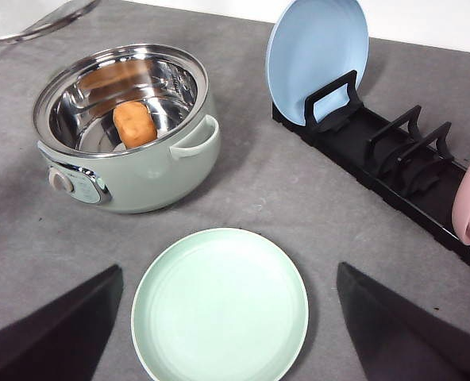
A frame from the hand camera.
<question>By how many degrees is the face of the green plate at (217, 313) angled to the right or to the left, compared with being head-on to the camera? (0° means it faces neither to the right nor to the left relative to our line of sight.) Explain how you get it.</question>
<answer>Normal (right, down, forward): x=-0.07, y=-0.59, z=-0.81
Result: left by 7°</answer>
